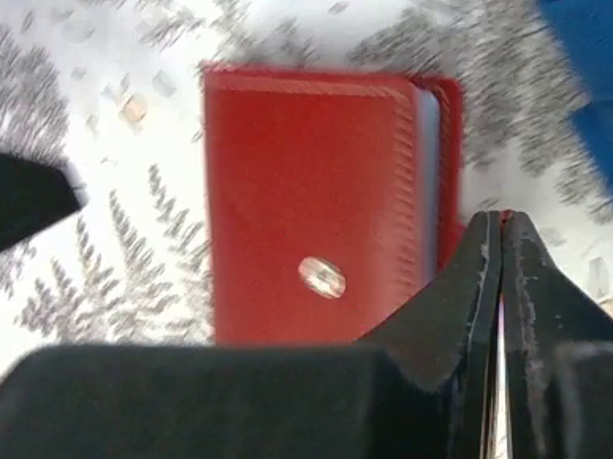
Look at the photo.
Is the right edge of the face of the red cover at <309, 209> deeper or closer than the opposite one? closer
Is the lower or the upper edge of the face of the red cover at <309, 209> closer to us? the upper edge
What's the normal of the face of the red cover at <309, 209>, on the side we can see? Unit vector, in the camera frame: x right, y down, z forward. [-0.51, 0.29, -0.81]
